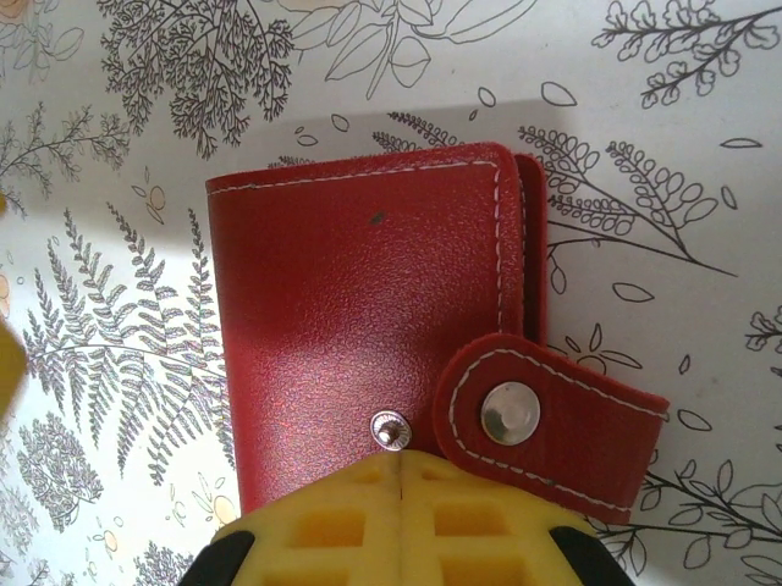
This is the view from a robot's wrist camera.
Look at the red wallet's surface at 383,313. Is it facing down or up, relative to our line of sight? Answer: Down
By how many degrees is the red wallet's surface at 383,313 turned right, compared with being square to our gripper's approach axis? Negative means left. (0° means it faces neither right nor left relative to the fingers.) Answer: -28
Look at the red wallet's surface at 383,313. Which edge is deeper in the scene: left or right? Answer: Left
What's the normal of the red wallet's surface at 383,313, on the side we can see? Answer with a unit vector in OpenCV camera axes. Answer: (-0.46, 0.16, -0.87)
